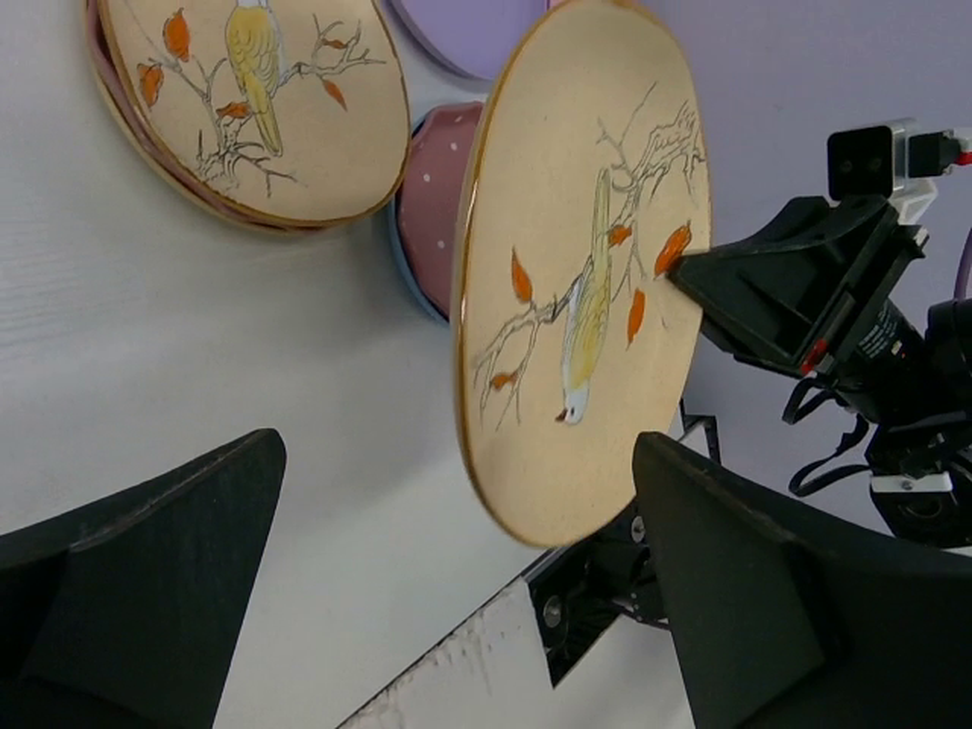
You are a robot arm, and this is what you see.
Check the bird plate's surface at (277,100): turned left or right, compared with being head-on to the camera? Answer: Right
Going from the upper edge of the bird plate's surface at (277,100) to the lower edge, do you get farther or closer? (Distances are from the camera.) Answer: Closer
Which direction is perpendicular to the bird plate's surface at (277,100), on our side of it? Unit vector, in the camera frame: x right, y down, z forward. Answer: [0.73, -0.10, -0.67]
